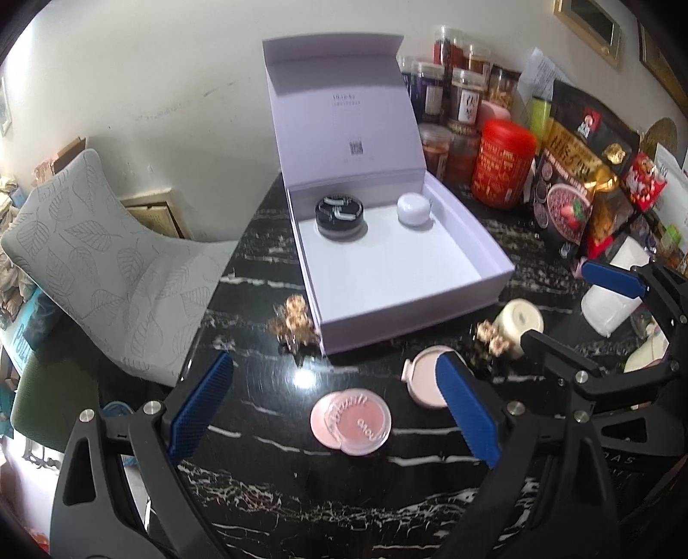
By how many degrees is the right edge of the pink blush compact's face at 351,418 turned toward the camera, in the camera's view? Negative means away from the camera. -4
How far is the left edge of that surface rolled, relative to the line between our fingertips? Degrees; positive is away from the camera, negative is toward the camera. 0
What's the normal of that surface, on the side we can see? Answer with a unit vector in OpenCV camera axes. x=0.04, y=-0.62, z=-0.79
